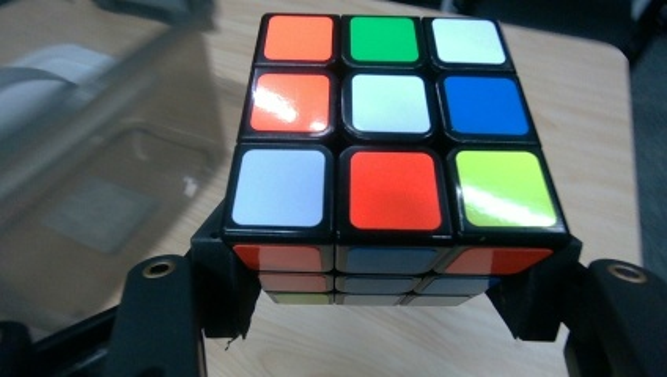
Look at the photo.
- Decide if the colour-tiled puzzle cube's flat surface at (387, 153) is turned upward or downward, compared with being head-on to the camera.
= upward
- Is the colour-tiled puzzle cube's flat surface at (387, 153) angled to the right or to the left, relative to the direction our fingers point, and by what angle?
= 2 deg to the left
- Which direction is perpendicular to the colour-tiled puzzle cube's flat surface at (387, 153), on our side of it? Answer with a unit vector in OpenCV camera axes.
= (-0.01, -0.44, -0.90)
